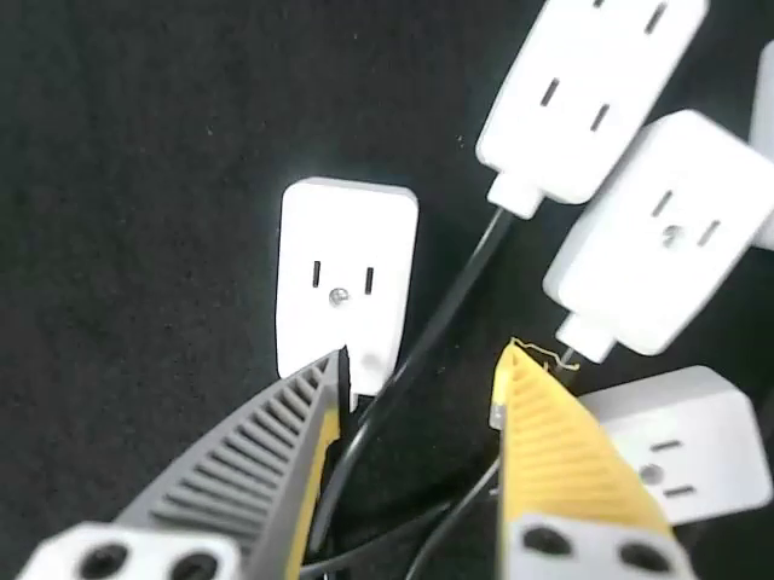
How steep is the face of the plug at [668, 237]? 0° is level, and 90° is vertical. 4°
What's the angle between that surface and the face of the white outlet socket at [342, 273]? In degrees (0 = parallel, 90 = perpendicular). 4°
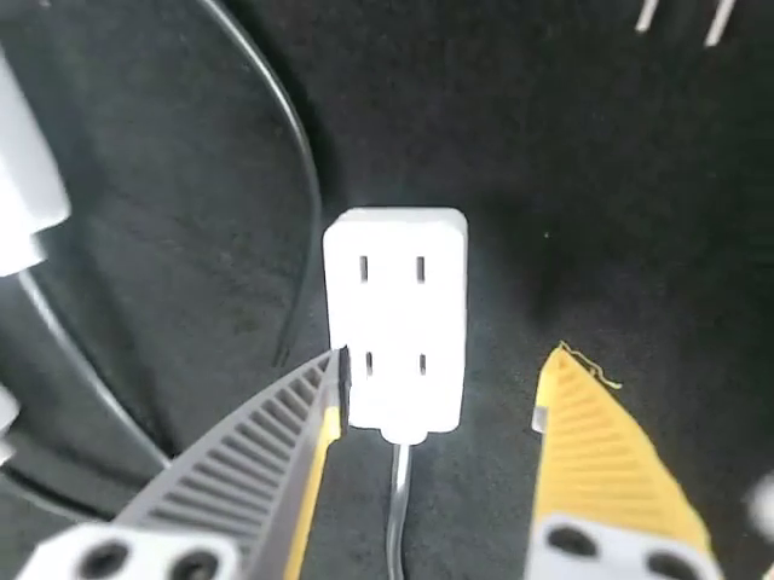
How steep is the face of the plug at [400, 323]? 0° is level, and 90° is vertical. 2°
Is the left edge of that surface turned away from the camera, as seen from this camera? yep
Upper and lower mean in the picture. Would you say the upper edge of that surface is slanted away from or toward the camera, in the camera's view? toward
